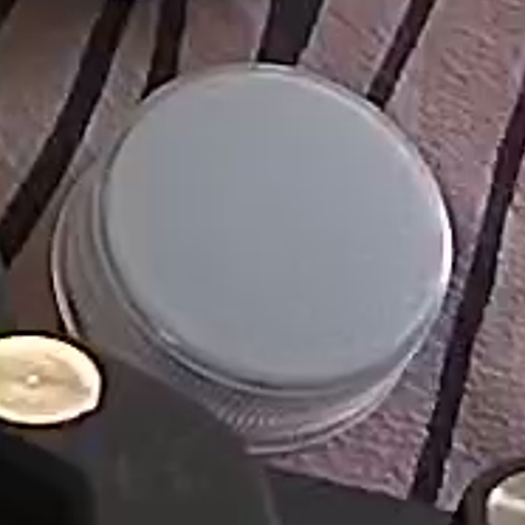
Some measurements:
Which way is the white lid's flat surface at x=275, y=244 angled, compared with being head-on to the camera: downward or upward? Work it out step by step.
Normal (right, down, forward): x=0.32, y=-0.49, z=-0.81
Result: Up.
